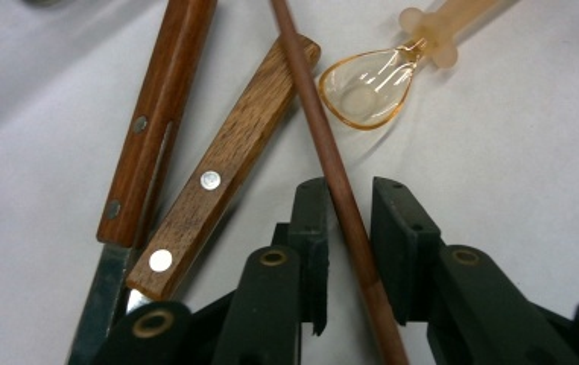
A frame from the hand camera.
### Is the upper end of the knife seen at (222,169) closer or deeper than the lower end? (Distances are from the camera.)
deeper

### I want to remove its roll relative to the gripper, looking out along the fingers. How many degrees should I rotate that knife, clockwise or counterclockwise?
turn it 30° CCW

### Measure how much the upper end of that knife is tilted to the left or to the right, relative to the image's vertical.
31° right

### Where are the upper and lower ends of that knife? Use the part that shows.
(292,52) and (146,297)

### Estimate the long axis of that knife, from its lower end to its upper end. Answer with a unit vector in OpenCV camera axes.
x=0.46, y=-0.86, z=0.21

